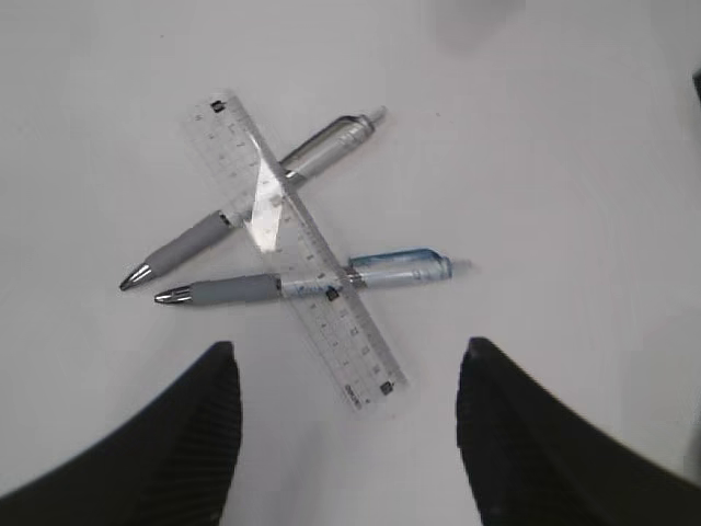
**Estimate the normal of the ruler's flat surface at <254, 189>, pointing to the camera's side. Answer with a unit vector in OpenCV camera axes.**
(0.15, -0.04, -0.99)

